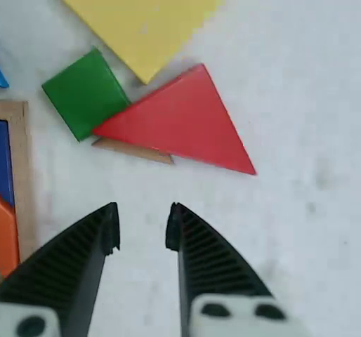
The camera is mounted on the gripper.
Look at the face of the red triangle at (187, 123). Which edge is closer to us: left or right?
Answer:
left
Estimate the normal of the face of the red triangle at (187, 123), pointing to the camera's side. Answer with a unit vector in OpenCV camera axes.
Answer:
[0.26, 0.20, -0.94]
